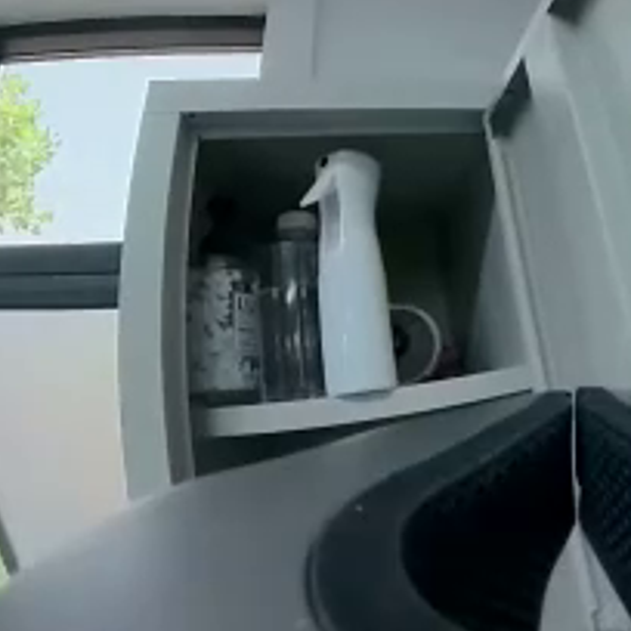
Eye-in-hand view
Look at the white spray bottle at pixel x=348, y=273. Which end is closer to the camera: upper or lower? Lower.
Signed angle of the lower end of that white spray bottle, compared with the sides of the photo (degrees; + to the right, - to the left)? 6
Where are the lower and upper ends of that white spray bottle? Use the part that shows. x=364, y=398 and x=339, y=150
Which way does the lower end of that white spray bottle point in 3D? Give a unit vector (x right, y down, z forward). x=0.09, y=0.97, z=-0.21
